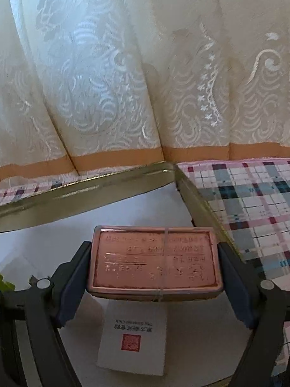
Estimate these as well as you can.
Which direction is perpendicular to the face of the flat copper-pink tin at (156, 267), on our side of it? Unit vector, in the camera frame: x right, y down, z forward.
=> x=-0.03, y=-0.67, z=-0.74
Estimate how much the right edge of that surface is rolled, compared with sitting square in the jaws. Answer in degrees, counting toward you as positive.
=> 0
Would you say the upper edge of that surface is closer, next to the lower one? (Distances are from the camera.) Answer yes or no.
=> no
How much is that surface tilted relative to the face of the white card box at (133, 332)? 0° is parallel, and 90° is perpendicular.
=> 12 degrees
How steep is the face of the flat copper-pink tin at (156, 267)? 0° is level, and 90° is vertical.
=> 9 degrees
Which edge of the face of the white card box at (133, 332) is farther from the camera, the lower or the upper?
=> upper
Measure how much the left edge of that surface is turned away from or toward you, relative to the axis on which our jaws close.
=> 8 degrees away
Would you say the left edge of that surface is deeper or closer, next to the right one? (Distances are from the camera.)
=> deeper
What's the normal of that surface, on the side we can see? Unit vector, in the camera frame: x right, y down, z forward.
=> x=-0.17, y=-0.76, z=-0.62
